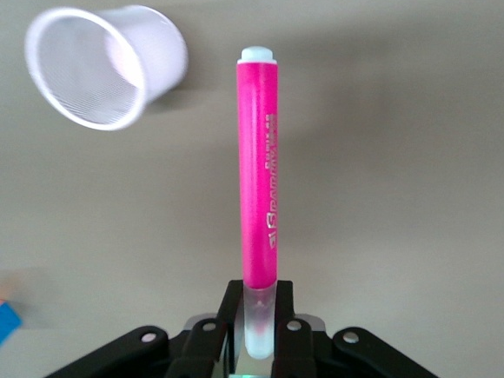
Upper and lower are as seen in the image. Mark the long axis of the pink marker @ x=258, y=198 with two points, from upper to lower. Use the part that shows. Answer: x=257, y=47 and x=260, y=358
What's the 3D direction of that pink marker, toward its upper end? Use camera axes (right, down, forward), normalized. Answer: (-0.02, -0.96, -0.28)
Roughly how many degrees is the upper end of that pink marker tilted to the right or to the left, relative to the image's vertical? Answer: 1° to the left
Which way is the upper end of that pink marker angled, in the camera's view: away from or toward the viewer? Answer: Toward the viewer
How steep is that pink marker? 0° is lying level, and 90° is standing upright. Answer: 16°
